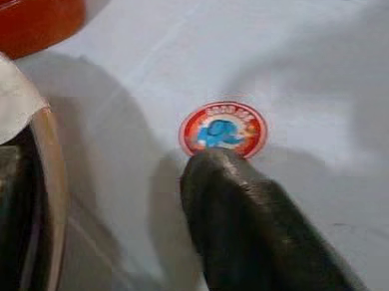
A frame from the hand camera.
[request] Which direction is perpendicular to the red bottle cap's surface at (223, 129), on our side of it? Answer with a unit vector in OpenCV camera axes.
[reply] (-0.12, -0.65, -0.75)
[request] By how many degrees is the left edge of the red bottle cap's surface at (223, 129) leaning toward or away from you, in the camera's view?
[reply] 6 deg away from me
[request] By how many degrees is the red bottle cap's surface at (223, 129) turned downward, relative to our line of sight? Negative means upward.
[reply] -43
